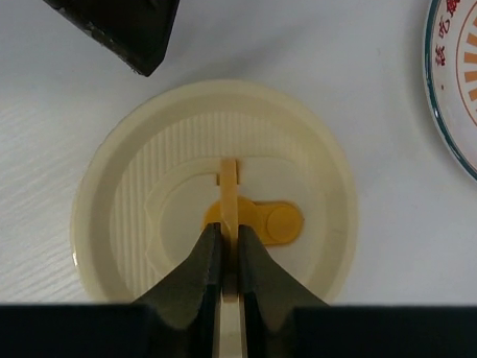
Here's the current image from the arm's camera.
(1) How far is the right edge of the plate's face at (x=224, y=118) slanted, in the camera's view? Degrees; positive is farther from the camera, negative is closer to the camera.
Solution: 6
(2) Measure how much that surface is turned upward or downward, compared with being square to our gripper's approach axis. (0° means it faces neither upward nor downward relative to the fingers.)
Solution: 43 degrees upward
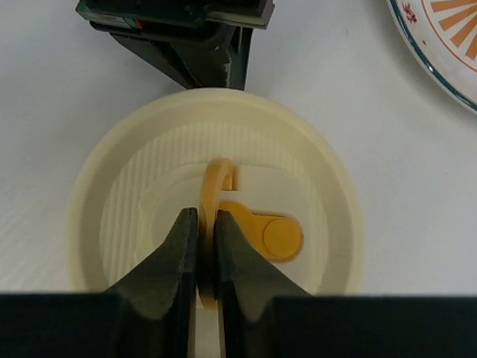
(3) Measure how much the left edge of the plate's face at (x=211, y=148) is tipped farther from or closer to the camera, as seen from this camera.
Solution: 7 degrees closer to the camera
